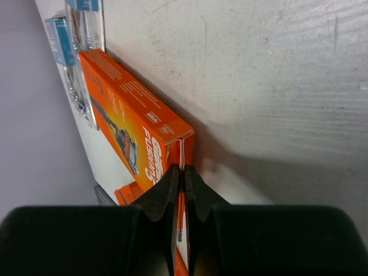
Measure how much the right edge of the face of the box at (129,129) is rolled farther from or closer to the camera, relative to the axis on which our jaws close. 54° closer
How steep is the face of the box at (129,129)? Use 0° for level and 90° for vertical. 2°
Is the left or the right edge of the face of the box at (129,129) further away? left
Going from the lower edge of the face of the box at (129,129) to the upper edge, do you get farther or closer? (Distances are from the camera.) closer
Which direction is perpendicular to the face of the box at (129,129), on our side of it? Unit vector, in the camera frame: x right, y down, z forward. [-0.81, 0.34, -0.48]
